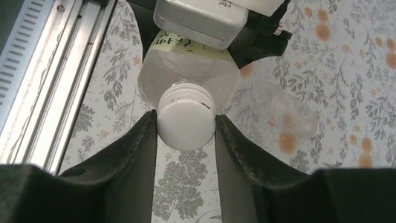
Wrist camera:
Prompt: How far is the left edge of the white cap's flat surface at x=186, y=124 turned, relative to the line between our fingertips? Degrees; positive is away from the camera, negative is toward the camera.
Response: -2

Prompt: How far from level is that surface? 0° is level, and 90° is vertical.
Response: 34 degrees

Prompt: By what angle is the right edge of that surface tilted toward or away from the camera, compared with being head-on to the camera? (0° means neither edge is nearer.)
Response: 1 degree away

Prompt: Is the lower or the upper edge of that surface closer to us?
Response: Upper

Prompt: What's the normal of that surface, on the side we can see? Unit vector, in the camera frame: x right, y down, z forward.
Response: (0.06, 0.42, -0.90)

